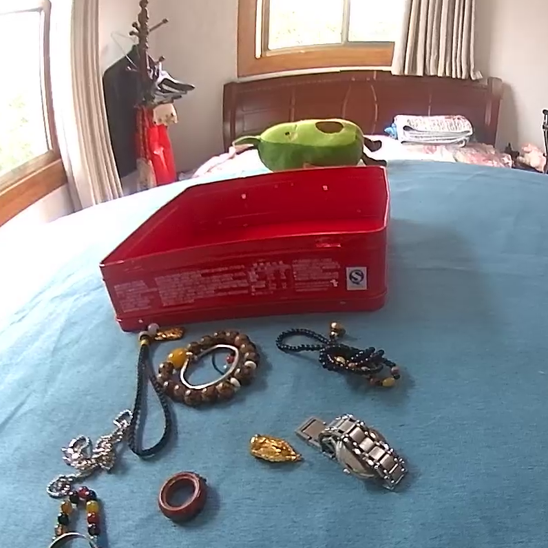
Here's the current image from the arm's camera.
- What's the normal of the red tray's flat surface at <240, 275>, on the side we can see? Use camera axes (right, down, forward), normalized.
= x=-0.19, y=0.43, z=-0.88
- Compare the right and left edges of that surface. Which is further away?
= left
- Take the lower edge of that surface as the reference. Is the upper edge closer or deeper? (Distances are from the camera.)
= closer
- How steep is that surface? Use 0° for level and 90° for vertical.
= 88°
